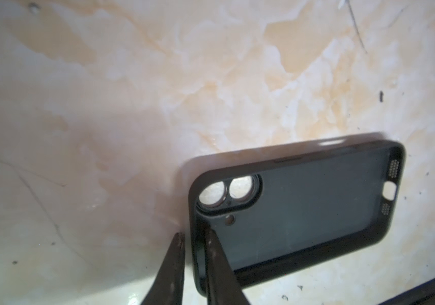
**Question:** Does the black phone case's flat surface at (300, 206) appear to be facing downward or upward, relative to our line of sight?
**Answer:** Down

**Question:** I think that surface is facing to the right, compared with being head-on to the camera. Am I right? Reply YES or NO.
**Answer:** YES

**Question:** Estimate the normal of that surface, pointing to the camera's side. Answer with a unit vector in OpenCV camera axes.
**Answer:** x=0.36, y=0.27, z=-0.90

